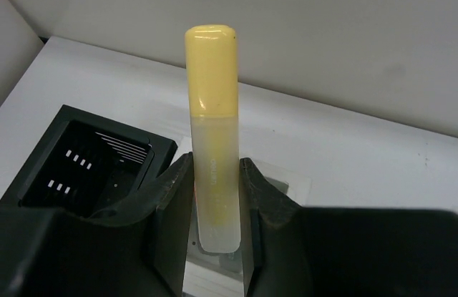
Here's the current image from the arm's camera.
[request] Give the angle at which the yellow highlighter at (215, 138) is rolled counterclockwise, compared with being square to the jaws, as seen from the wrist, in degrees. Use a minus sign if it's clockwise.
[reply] 2
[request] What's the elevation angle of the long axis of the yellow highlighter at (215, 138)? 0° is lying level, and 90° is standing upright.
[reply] 41 degrees.
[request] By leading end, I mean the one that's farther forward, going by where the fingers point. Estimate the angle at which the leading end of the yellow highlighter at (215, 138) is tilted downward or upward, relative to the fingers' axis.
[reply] Up by 57 degrees.
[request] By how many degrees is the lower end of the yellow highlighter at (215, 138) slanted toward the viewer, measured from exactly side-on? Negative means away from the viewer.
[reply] -22
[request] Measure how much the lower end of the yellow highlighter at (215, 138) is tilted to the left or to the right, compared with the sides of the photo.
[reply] Right by 2 degrees.
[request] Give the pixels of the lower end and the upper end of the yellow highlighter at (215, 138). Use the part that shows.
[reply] (220, 253) and (211, 25)
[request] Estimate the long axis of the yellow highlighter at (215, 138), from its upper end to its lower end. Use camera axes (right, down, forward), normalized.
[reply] (0.02, 0.93, 0.36)
